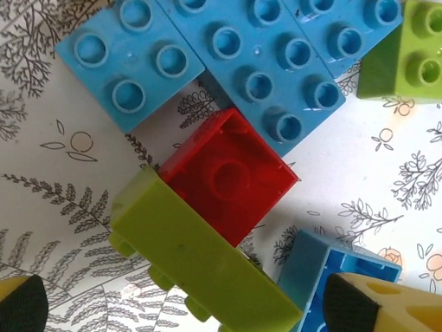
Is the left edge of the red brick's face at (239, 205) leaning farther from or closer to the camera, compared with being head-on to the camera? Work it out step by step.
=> Normal (right, down, forward): x=0.25, y=0.06, z=-0.97
Result: Closer.
